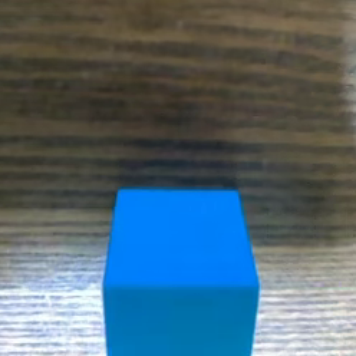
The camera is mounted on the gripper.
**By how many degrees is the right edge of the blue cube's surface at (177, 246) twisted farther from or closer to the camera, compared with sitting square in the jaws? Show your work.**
Normal (right, down, forward): [0.03, -0.82, -0.57]
Line between the fingertips: [1.00, 0.02, 0.02]
Result: 0°

